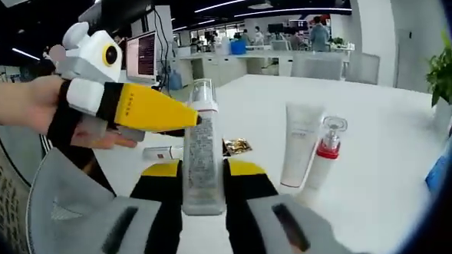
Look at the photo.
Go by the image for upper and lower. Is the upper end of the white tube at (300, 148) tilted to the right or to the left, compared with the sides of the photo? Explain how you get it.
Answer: Ends: upper (306, 104); lower (288, 192)
Result: To the right
